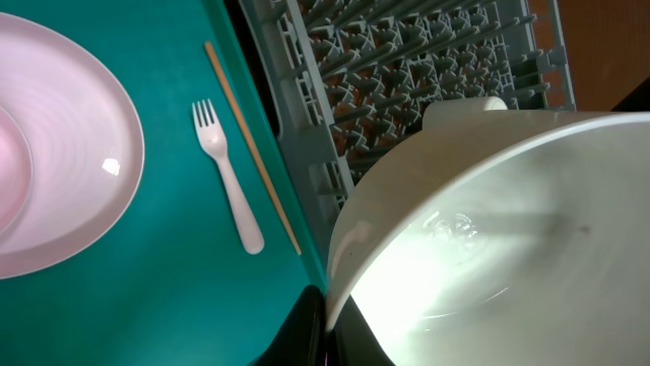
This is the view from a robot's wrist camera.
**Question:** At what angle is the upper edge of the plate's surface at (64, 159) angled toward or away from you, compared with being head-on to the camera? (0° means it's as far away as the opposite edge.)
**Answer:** away by 4 degrees

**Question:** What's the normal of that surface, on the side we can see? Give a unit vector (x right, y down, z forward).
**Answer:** [0.51, -0.01, -0.86]

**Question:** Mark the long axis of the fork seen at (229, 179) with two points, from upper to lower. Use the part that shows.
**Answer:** (199, 101) and (257, 253)

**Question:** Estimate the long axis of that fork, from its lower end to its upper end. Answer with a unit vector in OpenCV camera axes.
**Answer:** [-0.32, -0.93, -0.17]

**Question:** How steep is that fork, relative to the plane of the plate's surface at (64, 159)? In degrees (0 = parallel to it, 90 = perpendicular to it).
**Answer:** 1 degree

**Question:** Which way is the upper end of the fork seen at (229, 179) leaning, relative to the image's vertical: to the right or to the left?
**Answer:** left

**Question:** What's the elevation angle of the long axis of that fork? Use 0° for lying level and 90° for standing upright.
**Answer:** 3 degrees

